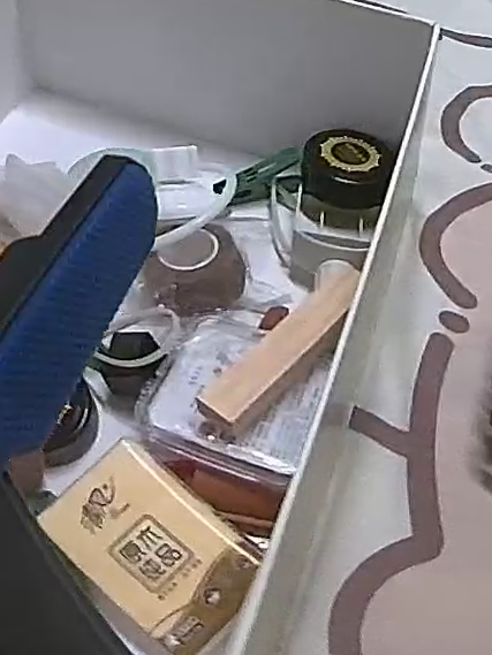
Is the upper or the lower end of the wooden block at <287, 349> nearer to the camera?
the lower end

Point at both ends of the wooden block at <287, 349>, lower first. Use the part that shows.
<211, 423> and <361, 272>

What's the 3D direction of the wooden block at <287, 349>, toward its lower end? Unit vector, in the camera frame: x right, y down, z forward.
x=-0.65, y=0.63, z=-0.43

